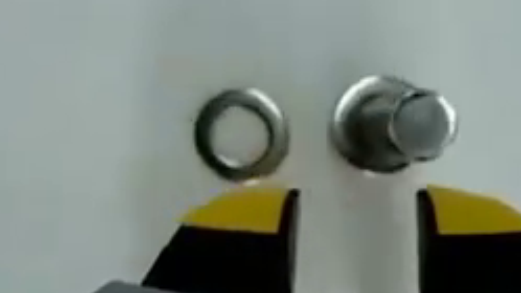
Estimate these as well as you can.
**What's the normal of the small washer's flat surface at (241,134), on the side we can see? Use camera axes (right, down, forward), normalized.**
x=-0.09, y=0.05, z=-0.99

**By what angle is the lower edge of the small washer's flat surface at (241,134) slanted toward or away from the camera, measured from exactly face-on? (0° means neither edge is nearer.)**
Away by 2 degrees

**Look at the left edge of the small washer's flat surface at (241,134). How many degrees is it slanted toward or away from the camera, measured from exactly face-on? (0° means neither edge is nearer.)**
Away by 7 degrees

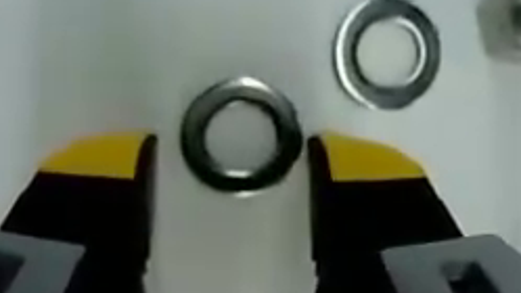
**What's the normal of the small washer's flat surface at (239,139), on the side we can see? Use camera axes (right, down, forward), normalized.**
x=0.08, y=0.15, z=-0.99

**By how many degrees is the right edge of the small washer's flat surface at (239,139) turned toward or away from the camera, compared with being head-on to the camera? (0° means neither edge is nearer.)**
Away by 2 degrees

